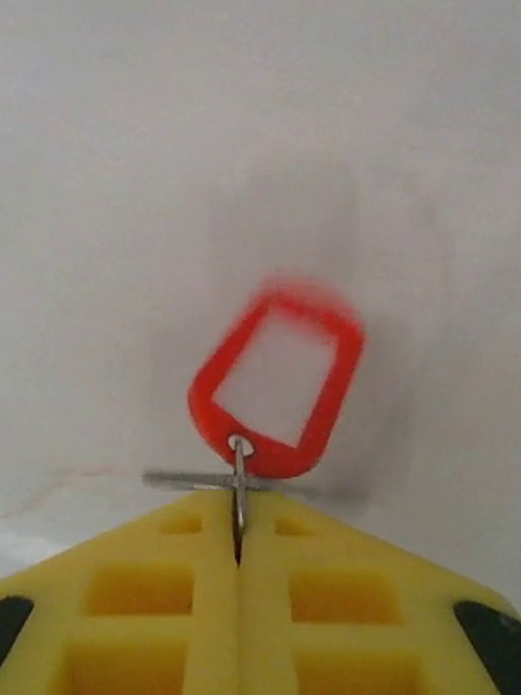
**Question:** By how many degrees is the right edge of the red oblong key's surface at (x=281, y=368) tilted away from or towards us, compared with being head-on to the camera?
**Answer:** 0 degrees

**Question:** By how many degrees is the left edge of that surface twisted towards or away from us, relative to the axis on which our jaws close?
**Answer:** 4 degrees away from us

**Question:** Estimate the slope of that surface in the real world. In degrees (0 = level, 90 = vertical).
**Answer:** 1 degree

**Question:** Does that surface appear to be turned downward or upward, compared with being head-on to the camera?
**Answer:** downward

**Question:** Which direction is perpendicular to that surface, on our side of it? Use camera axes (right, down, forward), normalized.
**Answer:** [-0.03, 0.15, -0.99]

